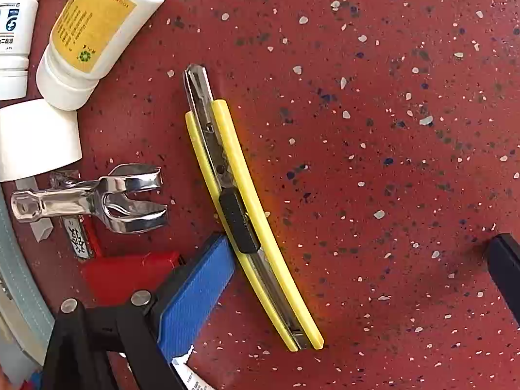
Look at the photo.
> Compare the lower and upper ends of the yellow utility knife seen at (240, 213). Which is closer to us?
The upper end.
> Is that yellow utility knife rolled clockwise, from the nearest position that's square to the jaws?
No.
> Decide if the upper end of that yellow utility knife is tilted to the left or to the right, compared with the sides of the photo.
To the left.
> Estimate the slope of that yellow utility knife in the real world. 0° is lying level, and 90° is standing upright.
0 deg.
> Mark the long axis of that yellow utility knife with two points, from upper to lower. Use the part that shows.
(193, 63) and (310, 353)
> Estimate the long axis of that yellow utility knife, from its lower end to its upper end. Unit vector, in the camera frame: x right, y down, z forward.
x=-0.34, y=-0.92, z=-0.22
